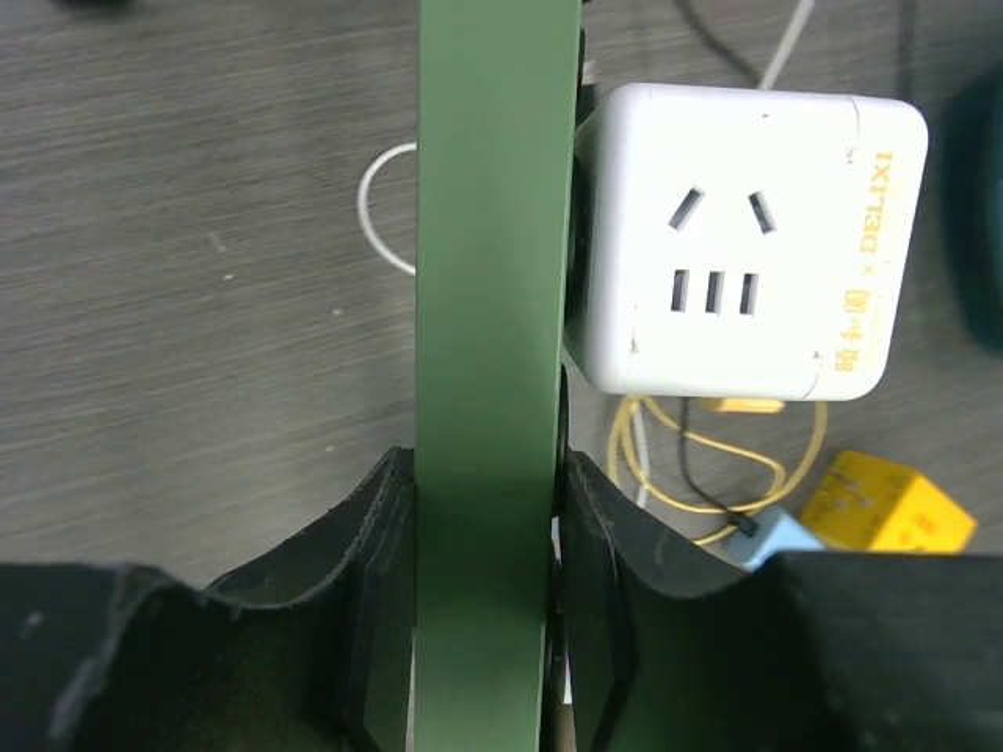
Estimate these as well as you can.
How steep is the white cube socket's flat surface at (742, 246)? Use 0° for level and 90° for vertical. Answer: 14°
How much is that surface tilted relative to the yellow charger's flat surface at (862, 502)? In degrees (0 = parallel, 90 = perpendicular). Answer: 81°
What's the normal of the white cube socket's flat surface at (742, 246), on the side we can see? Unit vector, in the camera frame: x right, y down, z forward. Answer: [0.00, 0.21, -0.98]
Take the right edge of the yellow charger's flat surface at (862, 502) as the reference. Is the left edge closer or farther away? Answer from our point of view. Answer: Farther away
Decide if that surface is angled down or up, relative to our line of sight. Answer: Up
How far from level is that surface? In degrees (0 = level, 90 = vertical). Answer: 89°
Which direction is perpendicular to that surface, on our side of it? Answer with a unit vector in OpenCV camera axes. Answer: [-0.78, -0.56, -0.27]
